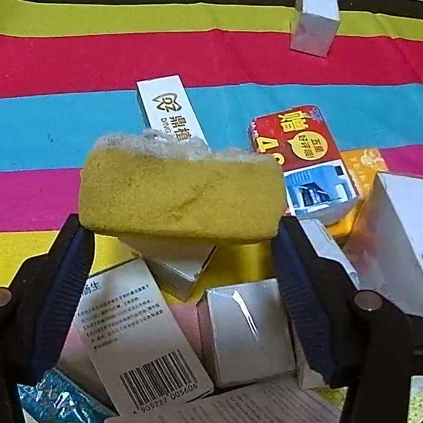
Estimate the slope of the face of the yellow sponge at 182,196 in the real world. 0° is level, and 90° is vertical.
17 deg
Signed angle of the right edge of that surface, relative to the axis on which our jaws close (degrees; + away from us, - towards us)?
6
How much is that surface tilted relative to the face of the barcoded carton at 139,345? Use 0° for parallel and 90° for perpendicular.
16 deg
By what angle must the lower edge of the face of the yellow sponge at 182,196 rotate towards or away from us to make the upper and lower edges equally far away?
Turn it away from us by 11 deg
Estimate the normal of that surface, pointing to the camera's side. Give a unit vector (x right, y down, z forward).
(0.20, -0.16, -0.97)
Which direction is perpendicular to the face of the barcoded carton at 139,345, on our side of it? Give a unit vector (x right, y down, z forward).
(0.12, -0.42, -0.90)
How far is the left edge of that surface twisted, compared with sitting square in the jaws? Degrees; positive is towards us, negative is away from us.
2
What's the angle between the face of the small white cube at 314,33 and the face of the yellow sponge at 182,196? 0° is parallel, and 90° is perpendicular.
68 deg
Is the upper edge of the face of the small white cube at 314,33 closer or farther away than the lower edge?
Closer
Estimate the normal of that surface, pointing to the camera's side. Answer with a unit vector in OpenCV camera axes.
(-0.19, 0.82, -0.55)
